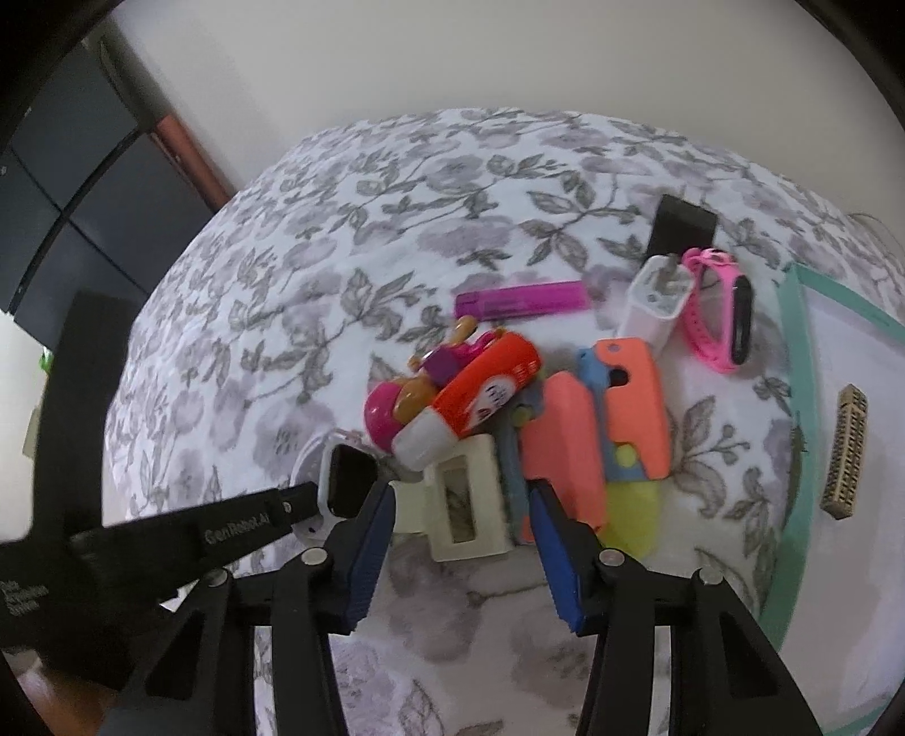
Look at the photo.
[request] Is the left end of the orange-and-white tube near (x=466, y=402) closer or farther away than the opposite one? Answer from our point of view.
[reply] closer
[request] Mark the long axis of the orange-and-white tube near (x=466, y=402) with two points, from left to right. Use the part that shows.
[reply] (x=401, y=463) and (x=530, y=342)
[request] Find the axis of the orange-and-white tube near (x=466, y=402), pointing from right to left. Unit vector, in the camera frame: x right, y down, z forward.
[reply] [-0.73, 0.66, -0.18]
